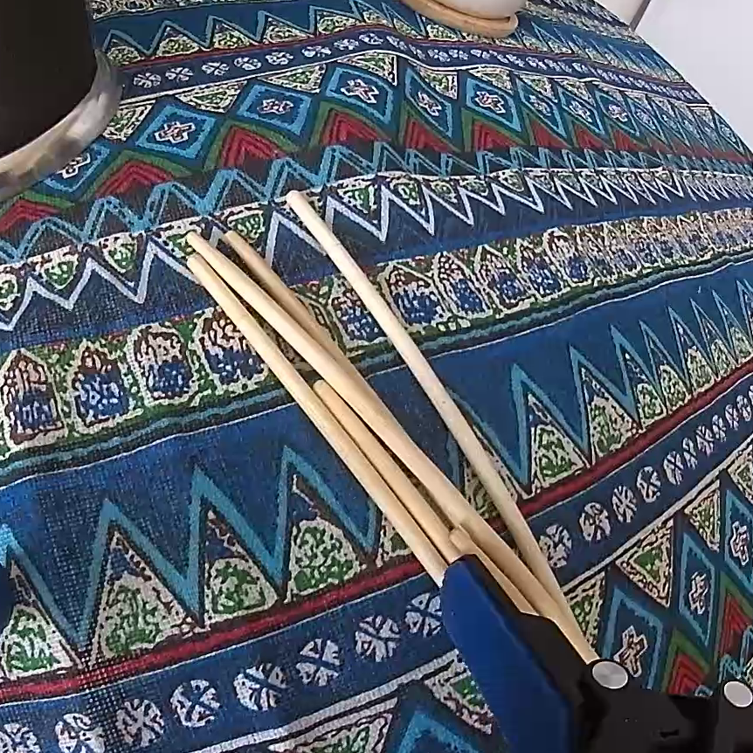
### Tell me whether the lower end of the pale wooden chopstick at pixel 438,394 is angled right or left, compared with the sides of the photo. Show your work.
Ends: lower 561,609; upper 289,192
Result: right

